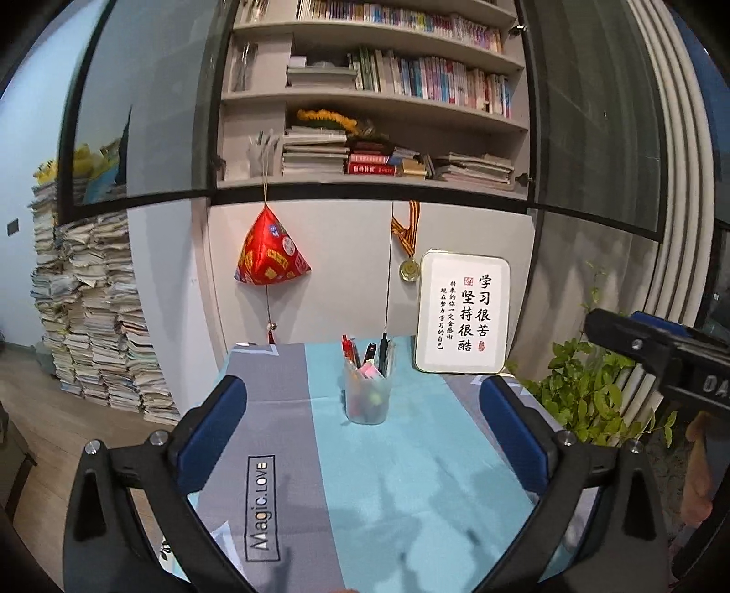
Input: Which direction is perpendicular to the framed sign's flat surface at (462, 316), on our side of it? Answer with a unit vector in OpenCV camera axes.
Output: x=-0.10, y=-0.07, z=-0.99
